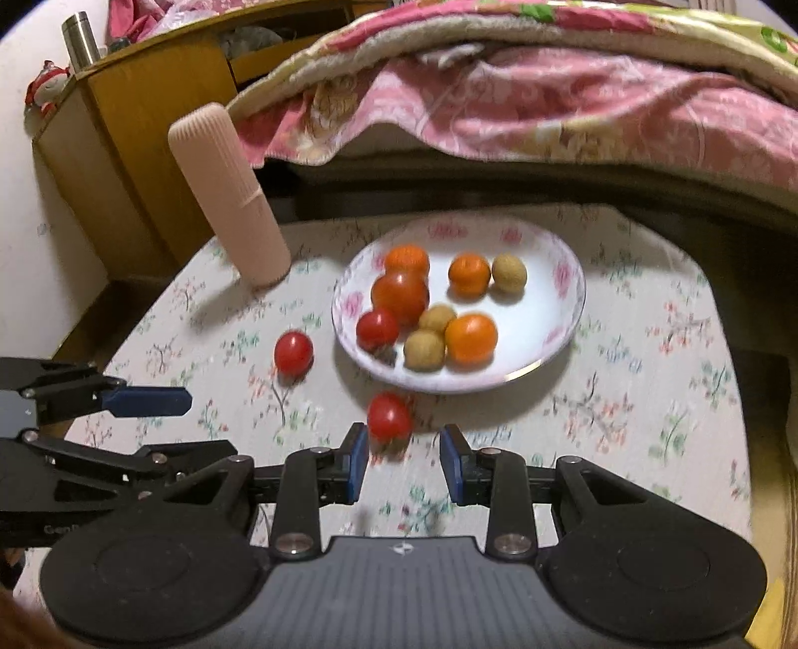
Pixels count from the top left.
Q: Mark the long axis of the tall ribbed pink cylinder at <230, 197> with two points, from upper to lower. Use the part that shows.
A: <190, 113> and <275, 282>
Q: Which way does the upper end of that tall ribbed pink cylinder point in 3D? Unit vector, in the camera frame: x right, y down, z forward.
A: [-0.20, -0.65, -0.73]
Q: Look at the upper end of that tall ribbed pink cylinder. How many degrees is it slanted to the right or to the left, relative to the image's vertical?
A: 27° left
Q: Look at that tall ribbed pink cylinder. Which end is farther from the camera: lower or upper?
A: lower
